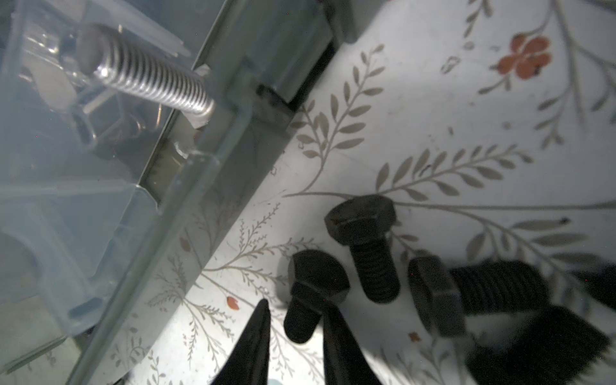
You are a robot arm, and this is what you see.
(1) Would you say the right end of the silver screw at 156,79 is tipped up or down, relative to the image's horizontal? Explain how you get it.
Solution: Ends: right 214,106; left 76,43
Result: Down
